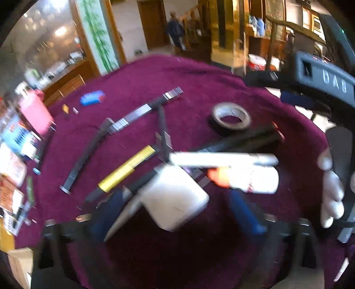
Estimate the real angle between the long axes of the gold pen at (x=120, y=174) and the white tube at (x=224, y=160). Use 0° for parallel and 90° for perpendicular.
45°
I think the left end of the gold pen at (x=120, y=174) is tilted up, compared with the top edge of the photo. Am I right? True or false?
False
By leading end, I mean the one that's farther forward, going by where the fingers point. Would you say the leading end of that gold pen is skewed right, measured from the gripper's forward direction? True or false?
True
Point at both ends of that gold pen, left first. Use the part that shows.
(x=86, y=202) and (x=155, y=146)
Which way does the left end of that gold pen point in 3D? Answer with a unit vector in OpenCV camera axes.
(-0.72, 0.58, -0.37)
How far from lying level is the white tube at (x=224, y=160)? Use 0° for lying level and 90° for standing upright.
6°
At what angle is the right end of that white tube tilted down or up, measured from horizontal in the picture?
1° up
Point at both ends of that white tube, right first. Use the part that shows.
(x=277, y=158) and (x=169, y=160)
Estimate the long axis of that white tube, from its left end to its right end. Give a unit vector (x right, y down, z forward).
(1.00, 0.00, -0.03)
